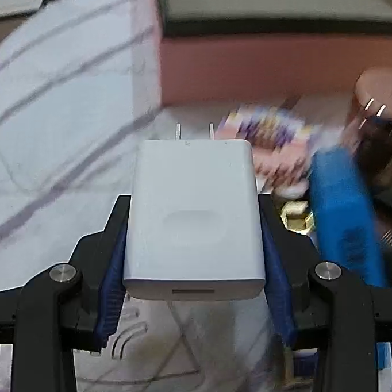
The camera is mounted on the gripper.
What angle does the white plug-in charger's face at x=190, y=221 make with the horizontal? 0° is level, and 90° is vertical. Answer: 2°.
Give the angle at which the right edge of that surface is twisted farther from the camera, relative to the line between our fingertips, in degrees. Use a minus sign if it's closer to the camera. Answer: -1
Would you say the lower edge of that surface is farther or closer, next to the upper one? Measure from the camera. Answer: Closer.
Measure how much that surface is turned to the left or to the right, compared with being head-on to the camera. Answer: 0°.
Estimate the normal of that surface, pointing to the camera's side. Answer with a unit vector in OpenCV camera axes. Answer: [0.01, -0.55, -0.83]
